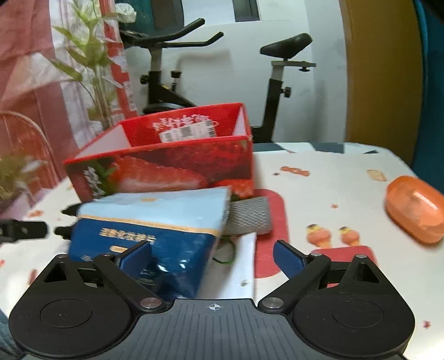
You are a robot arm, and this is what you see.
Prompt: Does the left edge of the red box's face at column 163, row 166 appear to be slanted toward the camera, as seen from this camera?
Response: No.

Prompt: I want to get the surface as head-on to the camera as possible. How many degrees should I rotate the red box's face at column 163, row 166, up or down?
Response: Turn it up by 29 degrees.

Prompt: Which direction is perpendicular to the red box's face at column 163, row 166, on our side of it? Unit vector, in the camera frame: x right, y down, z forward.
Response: [-0.07, 0.52, -0.85]

